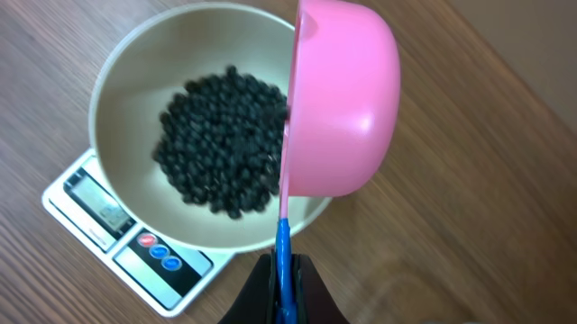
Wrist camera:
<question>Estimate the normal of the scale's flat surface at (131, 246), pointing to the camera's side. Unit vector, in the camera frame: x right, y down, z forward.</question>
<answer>x=0.13, y=-0.07, z=-0.99</answer>
